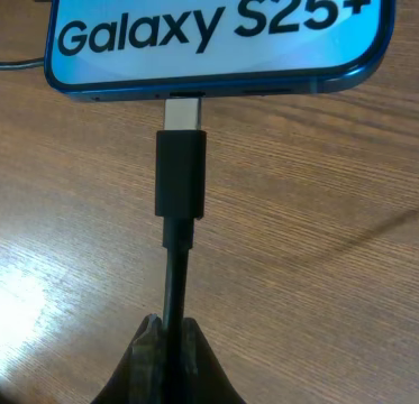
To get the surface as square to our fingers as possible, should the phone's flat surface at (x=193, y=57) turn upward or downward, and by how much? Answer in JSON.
{"turn": "down", "degrees": 29}

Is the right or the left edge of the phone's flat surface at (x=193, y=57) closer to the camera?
right

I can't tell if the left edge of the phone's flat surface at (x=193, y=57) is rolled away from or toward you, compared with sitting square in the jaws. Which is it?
away

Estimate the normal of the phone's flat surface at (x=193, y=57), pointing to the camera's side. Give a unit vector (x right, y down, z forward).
(-0.27, -0.06, -0.96)

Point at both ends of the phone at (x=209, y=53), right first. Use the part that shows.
(x=388, y=53) and (x=42, y=55)

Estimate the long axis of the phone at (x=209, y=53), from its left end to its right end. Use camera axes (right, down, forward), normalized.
(0.95, 0.14, -0.27)

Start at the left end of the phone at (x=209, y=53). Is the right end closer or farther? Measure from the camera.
closer

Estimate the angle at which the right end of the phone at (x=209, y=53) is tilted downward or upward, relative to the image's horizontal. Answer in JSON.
{"direction": "none", "degrees": 0}

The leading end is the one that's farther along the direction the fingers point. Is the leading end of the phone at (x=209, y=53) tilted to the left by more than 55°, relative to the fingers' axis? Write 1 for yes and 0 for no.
1

